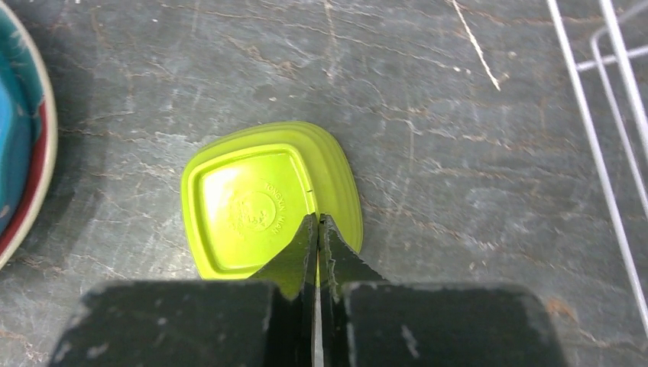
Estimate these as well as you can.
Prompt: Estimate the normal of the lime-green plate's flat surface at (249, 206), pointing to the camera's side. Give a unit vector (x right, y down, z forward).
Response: [-0.09, -0.06, -0.99]

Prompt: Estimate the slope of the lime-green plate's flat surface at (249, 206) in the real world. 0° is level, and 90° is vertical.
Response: 3°

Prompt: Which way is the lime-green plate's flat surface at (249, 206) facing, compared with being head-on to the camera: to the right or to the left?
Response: to the left

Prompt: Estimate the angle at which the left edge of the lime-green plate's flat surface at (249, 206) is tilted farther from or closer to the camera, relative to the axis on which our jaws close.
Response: farther from the camera by 5°

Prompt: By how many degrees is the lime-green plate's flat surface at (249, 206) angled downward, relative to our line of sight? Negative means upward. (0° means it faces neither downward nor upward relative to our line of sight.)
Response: 0

